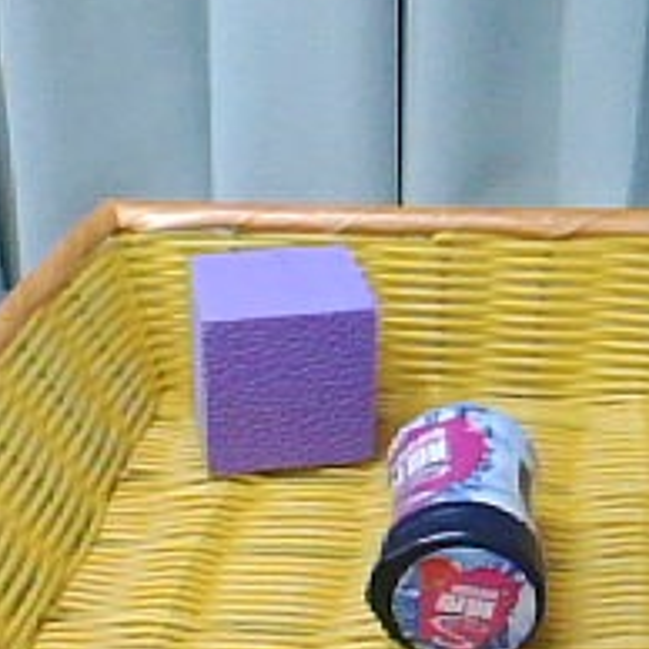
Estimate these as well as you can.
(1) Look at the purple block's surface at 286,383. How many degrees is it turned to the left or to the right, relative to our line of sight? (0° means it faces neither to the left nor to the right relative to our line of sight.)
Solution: 11 deg to the right
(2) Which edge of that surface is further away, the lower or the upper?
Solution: the lower edge
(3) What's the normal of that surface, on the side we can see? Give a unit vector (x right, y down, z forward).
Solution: x=0.19, y=0.47, z=-0.86
